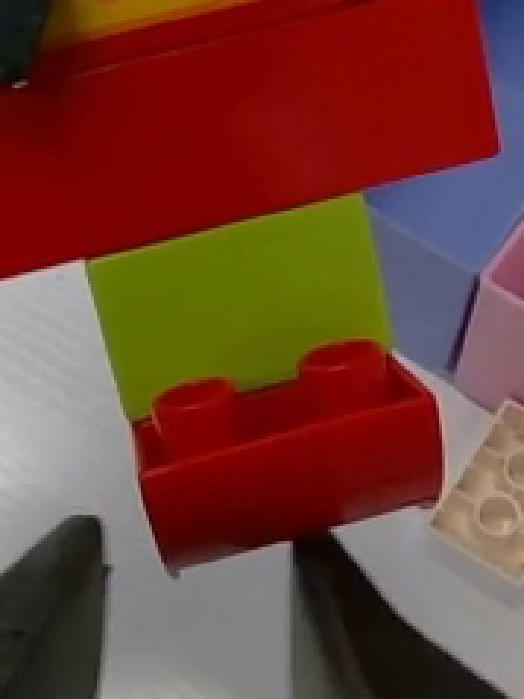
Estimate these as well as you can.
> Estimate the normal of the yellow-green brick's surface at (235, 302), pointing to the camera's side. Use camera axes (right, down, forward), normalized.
x=0.14, y=0.32, z=-0.94
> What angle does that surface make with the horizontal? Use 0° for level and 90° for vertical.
44 degrees
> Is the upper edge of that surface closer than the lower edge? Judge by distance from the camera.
Yep
